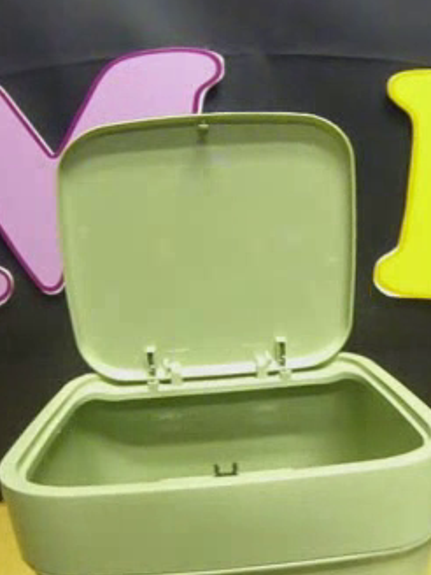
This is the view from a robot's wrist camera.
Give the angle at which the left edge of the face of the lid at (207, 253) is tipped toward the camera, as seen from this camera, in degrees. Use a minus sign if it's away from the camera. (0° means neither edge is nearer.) 0
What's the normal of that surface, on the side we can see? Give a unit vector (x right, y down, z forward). (0.02, 0.18, -0.98)
